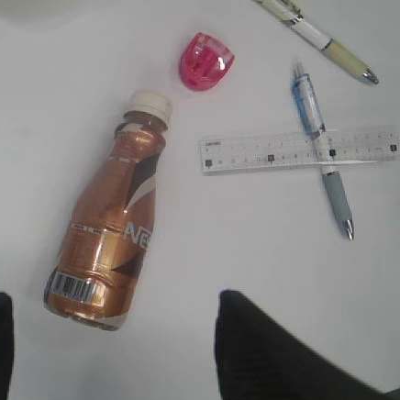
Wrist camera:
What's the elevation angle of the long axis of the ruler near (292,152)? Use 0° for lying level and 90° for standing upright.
5°.
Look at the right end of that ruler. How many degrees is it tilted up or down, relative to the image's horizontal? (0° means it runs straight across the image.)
Up by 3°.
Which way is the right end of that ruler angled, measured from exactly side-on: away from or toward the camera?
Away from the camera.
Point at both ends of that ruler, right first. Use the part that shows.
(399,145) and (200,158)
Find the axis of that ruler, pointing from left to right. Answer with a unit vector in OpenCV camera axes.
[0.97, -0.06, 0.25]
